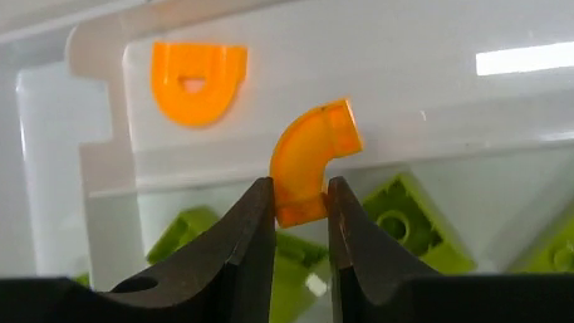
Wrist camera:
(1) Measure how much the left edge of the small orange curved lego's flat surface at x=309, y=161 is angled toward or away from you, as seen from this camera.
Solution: away by 9 deg
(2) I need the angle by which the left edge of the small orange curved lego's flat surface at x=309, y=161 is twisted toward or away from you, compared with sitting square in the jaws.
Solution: away by 7 deg
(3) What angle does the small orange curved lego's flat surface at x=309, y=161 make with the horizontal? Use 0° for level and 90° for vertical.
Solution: 13 deg
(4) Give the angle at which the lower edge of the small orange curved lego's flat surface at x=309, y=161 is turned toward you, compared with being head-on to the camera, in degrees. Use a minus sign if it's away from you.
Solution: -4
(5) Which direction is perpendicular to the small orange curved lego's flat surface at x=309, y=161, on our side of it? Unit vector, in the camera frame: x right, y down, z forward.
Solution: [-0.20, 0.06, -0.98]
